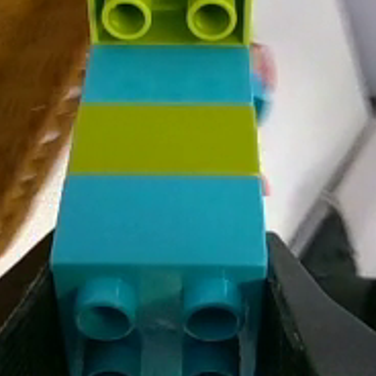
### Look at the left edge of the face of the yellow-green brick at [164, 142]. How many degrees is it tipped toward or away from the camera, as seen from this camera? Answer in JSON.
{"direction": "away", "degrees": 3}

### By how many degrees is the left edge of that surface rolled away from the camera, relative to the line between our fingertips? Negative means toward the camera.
0

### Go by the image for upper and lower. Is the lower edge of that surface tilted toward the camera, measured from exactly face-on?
Yep.

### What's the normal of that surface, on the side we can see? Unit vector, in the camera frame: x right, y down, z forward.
(-0.01, -0.69, -0.72)

